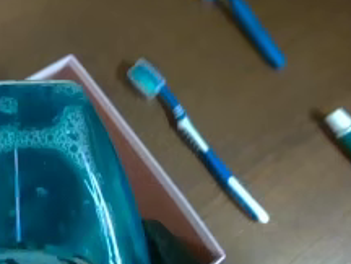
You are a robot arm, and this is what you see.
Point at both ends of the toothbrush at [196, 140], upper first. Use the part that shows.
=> [136, 62] and [262, 226]
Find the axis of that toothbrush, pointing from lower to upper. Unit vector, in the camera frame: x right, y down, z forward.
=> x=-0.59, y=-0.80, z=0.10
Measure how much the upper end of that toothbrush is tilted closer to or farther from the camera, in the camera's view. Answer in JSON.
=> {"direction": "farther", "degrees": 4}
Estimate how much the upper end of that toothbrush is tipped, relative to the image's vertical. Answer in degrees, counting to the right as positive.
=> -37
